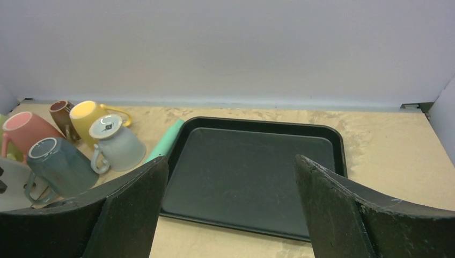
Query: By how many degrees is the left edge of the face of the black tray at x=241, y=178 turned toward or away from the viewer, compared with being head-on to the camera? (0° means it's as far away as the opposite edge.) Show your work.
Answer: Normal (right, down, forward): x=-0.13, y=-0.68, z=-0.72
Result: Away by 5 degrees
